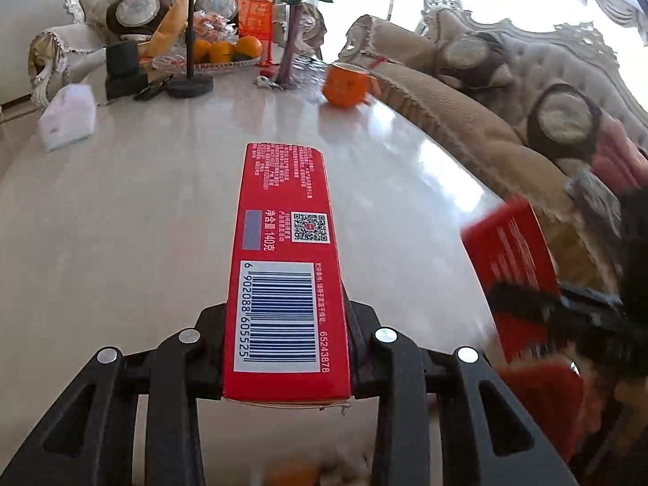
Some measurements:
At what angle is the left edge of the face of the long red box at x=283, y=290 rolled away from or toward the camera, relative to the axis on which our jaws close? 3° toward the camera
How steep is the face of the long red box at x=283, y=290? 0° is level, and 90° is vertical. 9°
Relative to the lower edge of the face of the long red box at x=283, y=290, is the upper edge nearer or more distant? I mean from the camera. more distant
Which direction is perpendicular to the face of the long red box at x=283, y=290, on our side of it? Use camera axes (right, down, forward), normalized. [0.17, -0.55, -0.82]
